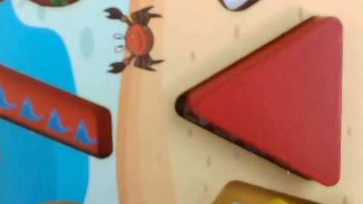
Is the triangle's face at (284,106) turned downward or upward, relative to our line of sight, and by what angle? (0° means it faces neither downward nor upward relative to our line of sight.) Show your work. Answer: Normal (right, down, forward): x=0.13, y=0.10, z=-0.99
Result: Down by 6°
